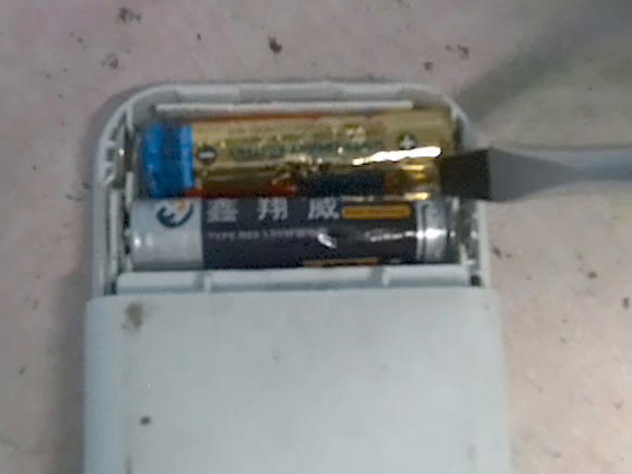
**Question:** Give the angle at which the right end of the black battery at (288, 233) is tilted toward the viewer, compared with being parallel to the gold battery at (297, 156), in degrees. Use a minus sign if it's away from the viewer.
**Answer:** 2

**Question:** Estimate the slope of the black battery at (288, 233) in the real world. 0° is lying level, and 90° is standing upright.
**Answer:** 2 deg

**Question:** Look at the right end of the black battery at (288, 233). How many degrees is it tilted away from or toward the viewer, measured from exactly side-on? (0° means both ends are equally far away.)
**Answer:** away from the viewer by 1 deg

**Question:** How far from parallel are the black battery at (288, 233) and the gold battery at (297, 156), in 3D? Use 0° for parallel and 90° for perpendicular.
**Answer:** 2 deg

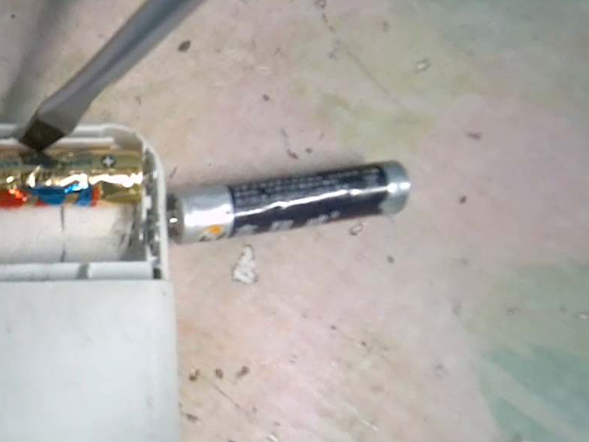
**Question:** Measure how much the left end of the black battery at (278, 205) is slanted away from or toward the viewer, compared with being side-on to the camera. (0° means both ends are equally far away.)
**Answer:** toward the viewer by 26 deg

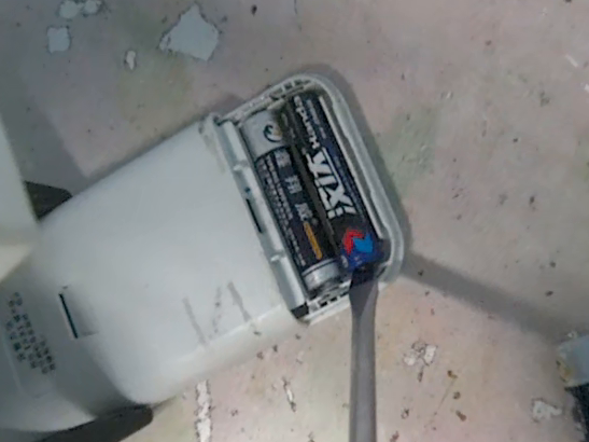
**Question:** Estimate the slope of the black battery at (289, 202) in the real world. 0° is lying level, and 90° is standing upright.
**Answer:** 4 deg

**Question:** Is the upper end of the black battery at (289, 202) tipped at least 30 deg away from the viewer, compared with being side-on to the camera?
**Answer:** no

